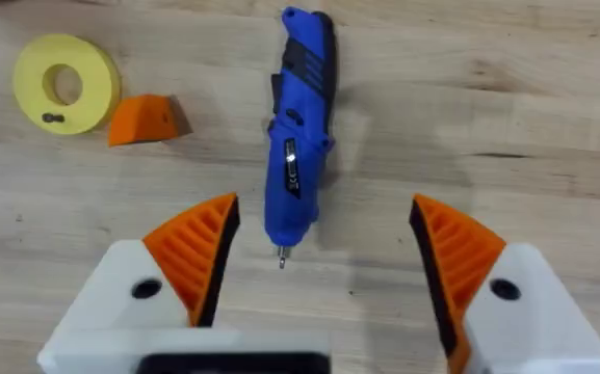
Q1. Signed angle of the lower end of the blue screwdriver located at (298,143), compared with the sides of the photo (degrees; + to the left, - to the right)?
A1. 8

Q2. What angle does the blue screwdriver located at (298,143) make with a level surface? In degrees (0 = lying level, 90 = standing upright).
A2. 3°

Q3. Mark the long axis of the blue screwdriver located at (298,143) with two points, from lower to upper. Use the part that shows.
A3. (280,268) and (316,11)

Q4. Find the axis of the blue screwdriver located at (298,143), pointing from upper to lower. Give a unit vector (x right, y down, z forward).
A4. (-0.14, 0.98, 0.13)

